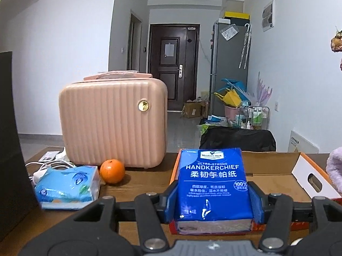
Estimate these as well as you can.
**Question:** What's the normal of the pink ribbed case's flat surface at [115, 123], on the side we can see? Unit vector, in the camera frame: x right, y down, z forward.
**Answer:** [-0.06, 0.27, -0.96]

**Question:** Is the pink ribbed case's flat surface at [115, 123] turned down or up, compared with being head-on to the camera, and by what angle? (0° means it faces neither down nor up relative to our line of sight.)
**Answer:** down by 16 degrees

